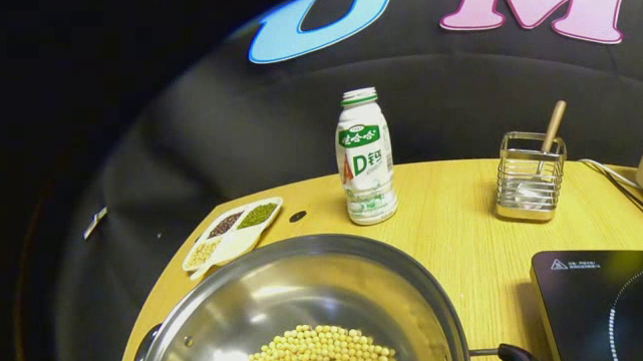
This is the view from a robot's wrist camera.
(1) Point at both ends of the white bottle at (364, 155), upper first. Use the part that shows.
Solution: (359, 89) and (376, 222)
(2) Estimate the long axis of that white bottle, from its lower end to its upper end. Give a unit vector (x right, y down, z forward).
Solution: x=-0.27, y=-0.93, z=-0.24
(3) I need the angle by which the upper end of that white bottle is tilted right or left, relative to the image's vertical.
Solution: 7 deg left.
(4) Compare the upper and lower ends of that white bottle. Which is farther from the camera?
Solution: The lower end.
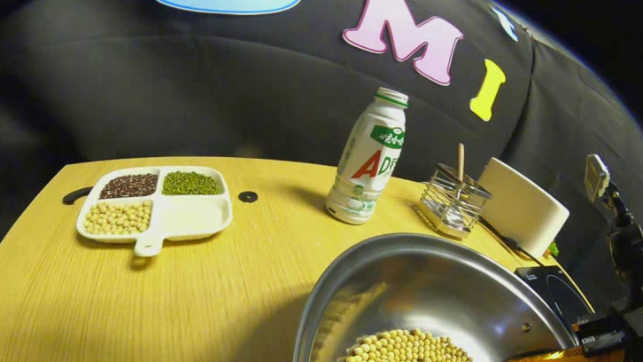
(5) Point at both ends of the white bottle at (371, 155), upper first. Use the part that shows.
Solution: (394, 90) and (343, 220)
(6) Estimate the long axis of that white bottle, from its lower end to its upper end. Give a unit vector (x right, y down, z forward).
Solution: x=0.30, y=-0.92, z=-0.26
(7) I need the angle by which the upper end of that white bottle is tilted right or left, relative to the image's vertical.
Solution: 21 deg right.
